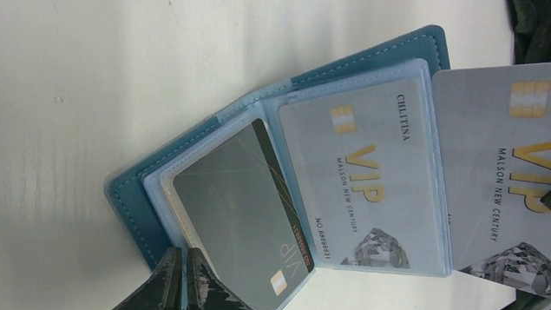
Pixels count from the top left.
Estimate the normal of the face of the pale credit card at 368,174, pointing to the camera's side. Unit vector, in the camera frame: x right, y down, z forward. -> [-0.47, 0.40, -0.79]
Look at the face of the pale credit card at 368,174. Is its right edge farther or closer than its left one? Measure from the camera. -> closer
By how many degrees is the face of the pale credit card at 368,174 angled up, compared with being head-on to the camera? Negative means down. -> -27
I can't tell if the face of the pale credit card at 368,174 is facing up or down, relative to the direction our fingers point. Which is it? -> up
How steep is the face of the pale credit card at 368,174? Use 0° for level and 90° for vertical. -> 80 degrees
